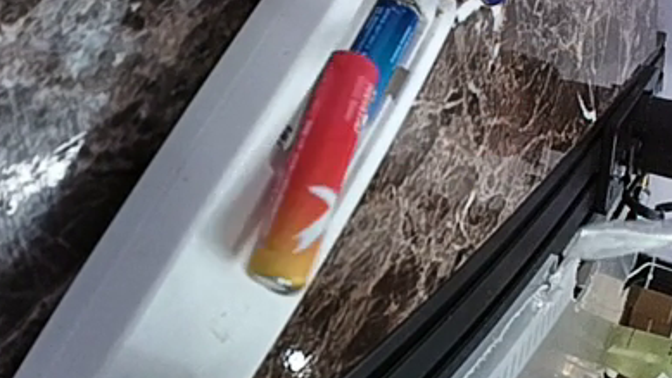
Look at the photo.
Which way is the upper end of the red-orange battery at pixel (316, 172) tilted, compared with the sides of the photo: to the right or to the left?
right
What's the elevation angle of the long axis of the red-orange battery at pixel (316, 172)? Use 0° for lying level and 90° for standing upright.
7 degrees
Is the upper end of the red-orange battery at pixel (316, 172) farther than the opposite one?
yes
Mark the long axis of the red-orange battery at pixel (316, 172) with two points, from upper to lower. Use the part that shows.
(354, 52) and (275, 291)
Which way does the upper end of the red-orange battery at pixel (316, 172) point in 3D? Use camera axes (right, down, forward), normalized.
[0.30, -0.93, 0.23]
